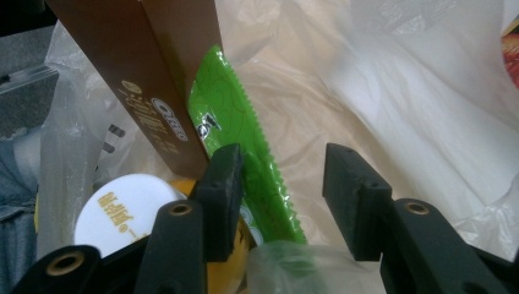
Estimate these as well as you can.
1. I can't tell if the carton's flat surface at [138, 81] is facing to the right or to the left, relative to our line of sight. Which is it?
To the left.
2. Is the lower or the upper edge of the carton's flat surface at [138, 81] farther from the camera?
The lower edge.
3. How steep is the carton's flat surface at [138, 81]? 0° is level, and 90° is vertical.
87°.
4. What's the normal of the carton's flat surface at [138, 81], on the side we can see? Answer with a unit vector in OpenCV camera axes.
(-0.36, 0.81, -0.46)
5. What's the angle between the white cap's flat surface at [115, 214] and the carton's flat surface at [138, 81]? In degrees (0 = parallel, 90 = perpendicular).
89°.
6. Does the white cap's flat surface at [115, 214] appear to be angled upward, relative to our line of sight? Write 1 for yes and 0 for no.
1
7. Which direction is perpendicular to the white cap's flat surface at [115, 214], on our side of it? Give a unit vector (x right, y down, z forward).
(-0.02, -0.48, -0.88)
